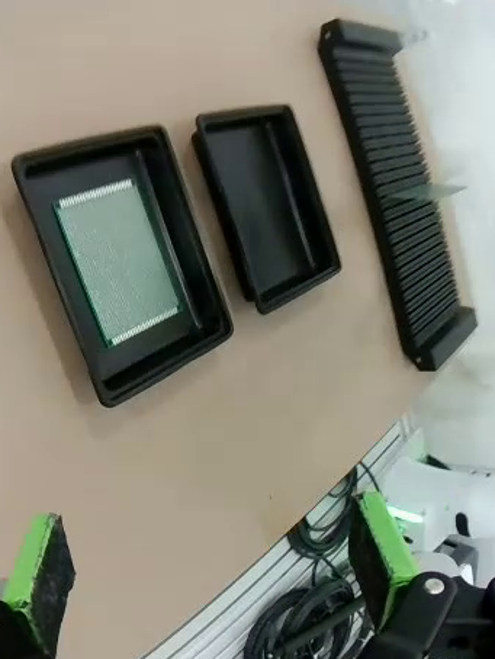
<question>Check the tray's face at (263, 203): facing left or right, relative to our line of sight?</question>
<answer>right</answer>
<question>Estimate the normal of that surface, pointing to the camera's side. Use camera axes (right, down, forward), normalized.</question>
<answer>x=0.67, y=-0.04, z=-0.74</answer>
